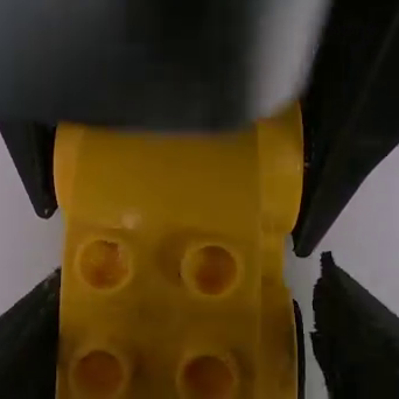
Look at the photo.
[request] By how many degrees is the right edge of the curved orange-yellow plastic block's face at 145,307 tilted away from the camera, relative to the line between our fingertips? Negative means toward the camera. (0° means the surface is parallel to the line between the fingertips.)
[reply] 1
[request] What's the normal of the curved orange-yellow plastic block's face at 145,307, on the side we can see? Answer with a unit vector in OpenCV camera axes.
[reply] x=0.03, y=0.03, z=-1.00
